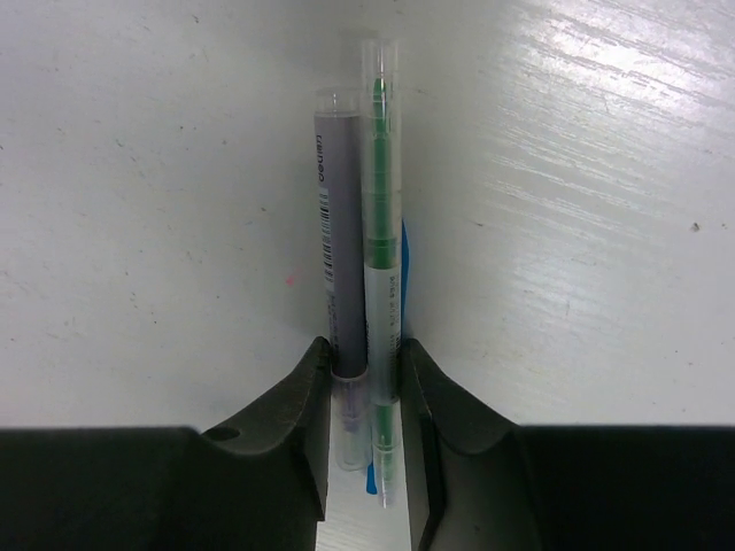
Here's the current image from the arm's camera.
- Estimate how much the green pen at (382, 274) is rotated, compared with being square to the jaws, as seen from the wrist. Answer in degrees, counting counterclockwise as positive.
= 1
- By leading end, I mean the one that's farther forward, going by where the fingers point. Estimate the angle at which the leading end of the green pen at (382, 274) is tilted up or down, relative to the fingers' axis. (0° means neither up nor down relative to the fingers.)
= Up by 69 degrees
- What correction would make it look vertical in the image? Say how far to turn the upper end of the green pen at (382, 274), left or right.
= 0 degrees
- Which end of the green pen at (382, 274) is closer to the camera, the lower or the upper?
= The upper end
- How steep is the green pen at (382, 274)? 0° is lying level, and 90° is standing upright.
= 2 degrees
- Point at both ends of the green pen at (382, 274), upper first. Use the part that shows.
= (380, 40) and (384, 505)
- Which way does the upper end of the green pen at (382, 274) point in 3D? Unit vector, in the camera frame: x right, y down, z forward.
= x=-0.02, y=-0.90, z=-0.44
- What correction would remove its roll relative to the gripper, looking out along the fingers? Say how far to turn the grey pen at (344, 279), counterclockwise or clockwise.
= 0 degrees
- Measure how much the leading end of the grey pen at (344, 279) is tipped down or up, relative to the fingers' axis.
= Up by 70 degrees
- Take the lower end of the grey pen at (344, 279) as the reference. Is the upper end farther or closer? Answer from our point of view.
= Closer
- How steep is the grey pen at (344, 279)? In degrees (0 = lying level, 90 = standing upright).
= 2 degrees
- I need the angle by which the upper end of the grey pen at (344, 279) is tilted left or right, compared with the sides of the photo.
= Left by 2 degrees
